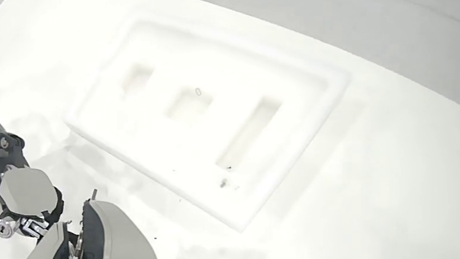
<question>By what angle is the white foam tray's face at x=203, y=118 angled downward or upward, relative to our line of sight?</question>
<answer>upward by 27°</answer>
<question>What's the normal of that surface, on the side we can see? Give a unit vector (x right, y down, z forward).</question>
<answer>[0.02, -0.42, -0.91]</answer>
